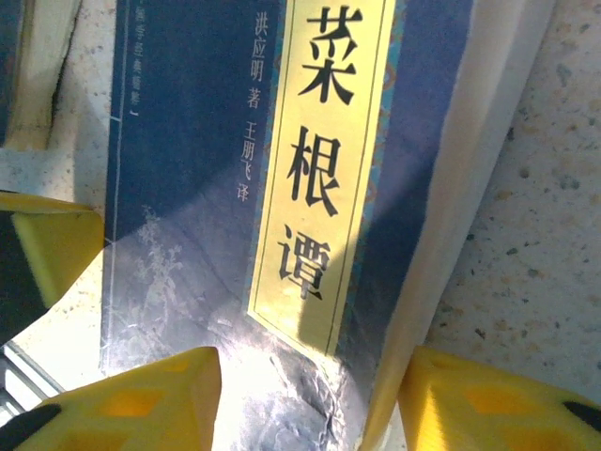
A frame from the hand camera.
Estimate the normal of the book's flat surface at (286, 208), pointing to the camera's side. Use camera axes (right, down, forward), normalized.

x=-0.61, y=0.15, z=-0.78

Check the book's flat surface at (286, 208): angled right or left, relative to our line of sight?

Left

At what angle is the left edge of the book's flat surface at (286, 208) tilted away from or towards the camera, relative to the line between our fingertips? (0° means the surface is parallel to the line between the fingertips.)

37 degrees away

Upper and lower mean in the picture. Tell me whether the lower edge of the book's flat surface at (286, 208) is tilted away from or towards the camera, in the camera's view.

Away

